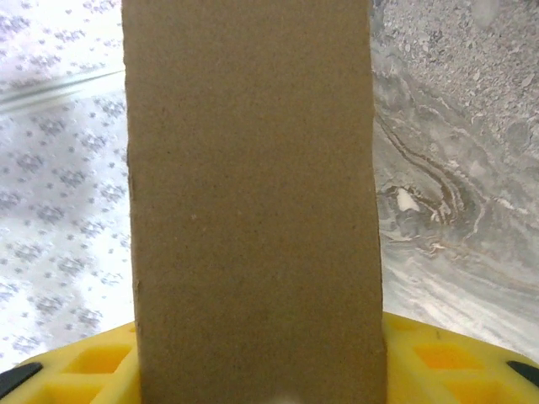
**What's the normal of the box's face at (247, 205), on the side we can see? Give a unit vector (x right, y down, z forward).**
x=0.07, y=0.04, z=-1.00

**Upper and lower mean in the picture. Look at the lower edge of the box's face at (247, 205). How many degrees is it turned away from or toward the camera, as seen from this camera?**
3 degrees away from the camera

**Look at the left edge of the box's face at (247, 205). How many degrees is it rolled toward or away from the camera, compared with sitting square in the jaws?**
4 degrees toward the camera

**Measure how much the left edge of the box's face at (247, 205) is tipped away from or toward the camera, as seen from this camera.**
0 degrees

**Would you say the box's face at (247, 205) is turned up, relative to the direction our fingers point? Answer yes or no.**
Yes

